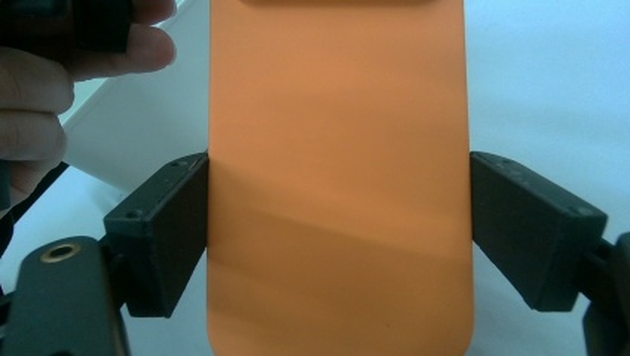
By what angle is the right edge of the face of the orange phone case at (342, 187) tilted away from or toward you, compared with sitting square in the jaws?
3° toward me
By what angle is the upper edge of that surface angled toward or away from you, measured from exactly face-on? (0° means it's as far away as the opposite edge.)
0°
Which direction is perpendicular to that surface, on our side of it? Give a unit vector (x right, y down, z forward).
[-0.05, -0.03, -1.00]
